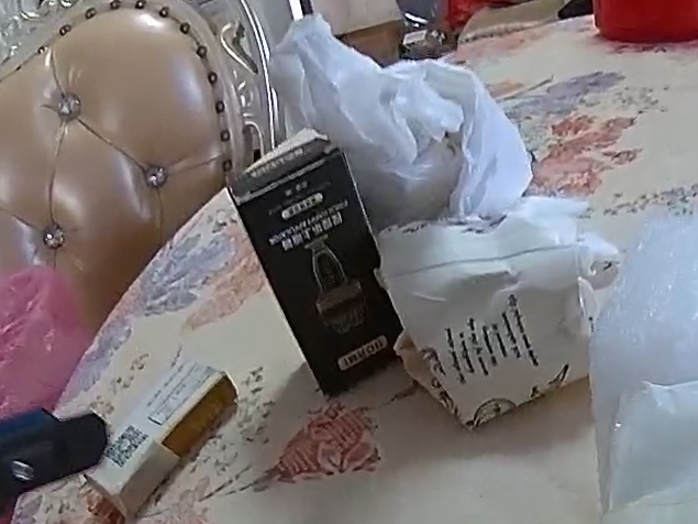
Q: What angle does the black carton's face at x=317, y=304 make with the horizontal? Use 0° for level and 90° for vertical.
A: 87°
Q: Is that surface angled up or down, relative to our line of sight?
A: Down
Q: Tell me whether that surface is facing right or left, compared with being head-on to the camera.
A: Right
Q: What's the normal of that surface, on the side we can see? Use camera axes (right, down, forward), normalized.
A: (0.21, 0.32, -0.93)
